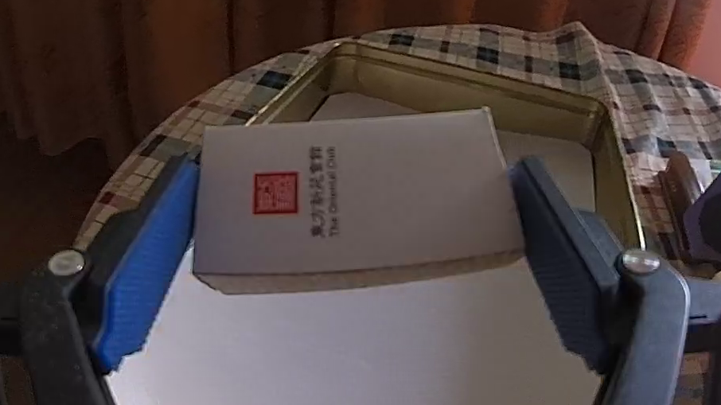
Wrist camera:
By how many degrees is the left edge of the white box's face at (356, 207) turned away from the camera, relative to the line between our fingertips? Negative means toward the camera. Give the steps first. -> Normal (right, down, forward): x=-0.02, y=-0.35, z=-0.94
Line between the fingertips: x=1.00, y=0.00, z=0.03
Result: 3
